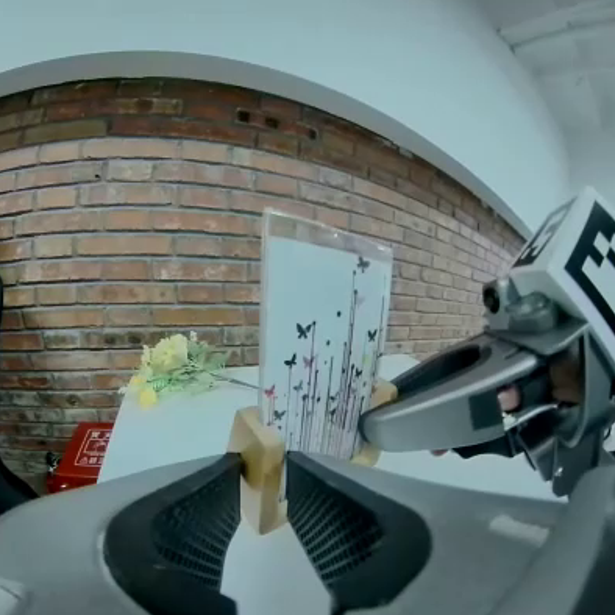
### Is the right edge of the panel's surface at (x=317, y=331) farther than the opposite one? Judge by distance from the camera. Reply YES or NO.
YES

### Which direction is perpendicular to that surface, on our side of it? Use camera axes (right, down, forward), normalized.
[0.65, 0.06, -0.76]

